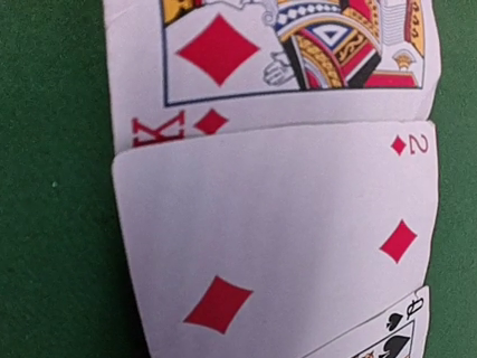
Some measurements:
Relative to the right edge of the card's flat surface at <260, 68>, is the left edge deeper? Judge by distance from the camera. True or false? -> false
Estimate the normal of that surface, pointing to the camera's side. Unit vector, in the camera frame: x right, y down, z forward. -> [0.51, 0.21, -0.83]
